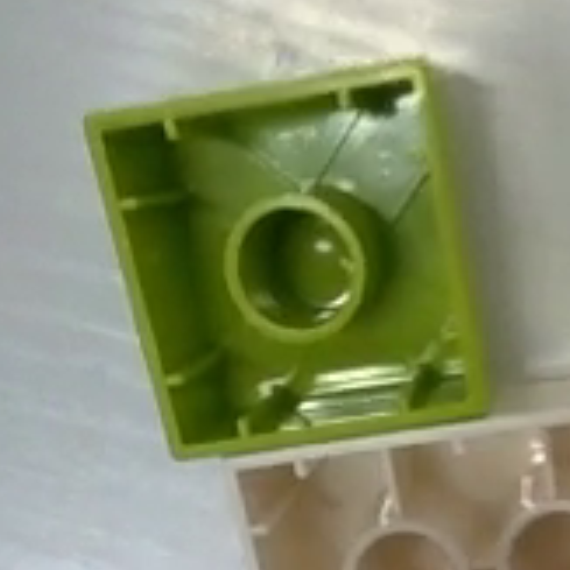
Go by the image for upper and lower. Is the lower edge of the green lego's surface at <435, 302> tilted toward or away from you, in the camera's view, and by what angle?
3° away from me
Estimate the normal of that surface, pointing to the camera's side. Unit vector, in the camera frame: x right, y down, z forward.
(-0.17, 0.05, -0.98)
